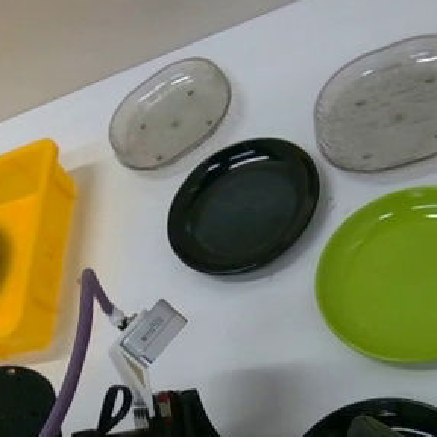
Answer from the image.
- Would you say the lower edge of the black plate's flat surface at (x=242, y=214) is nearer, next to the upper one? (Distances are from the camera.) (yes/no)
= Yes
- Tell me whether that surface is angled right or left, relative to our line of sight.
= Left
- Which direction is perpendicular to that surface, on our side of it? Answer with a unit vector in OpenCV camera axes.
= x=-0.42, y=-0.55, z=-0.72
